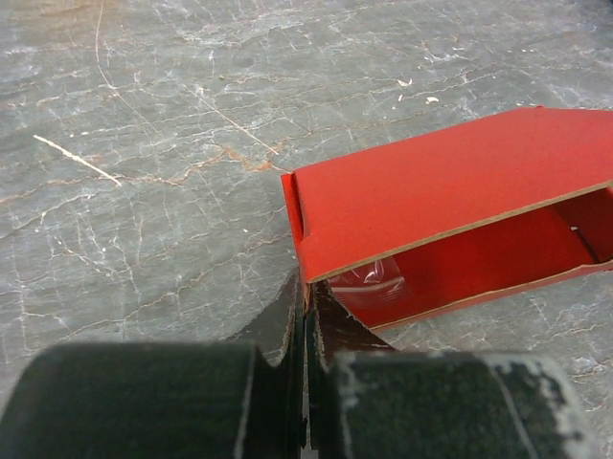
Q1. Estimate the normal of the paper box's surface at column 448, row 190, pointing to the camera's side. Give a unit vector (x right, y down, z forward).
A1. x=-0.24, y=-0.87, z=-0.42

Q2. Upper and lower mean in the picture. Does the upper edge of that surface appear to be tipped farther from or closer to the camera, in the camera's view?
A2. farther

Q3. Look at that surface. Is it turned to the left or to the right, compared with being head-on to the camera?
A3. left

